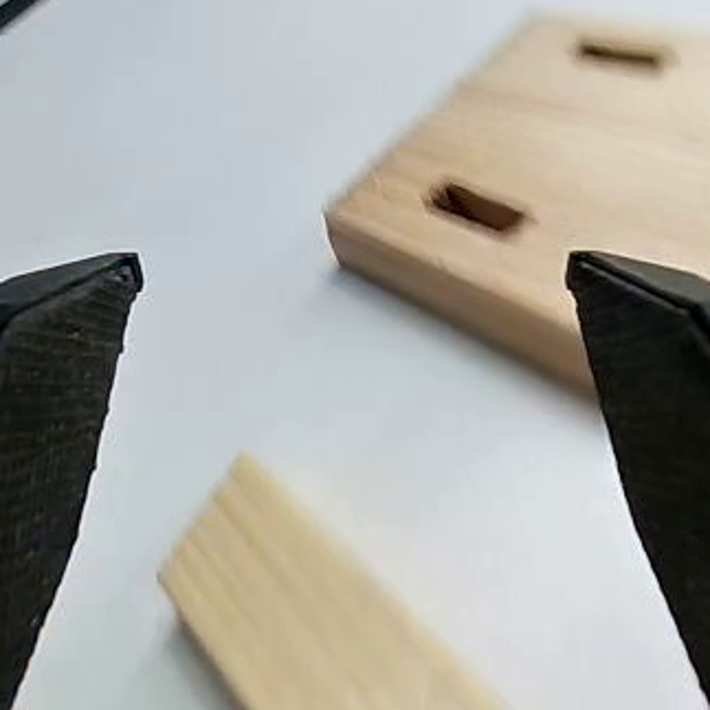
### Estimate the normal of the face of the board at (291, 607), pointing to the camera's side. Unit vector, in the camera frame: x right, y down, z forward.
[-0.31, -0.53, -0.79]

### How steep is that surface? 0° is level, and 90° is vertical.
2 deg

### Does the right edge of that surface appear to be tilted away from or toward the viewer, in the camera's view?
toward

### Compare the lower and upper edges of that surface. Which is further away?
upper

